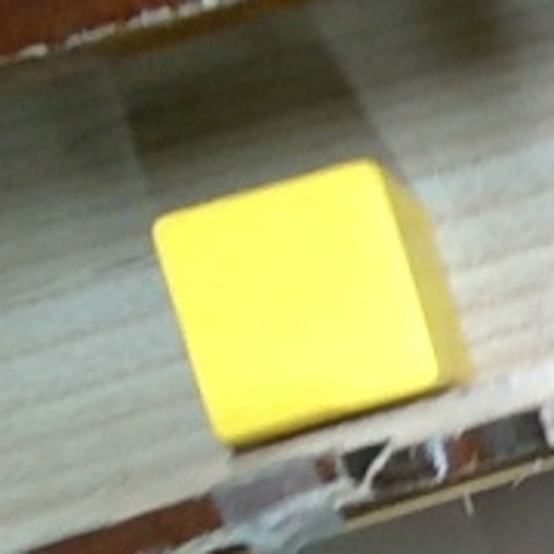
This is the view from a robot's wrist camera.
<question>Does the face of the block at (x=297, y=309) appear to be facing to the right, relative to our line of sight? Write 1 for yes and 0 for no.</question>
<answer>0</answer>
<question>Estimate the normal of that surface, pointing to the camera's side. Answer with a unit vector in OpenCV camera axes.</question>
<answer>x=-0.33, y=-0.13, z=-0.94</answer>
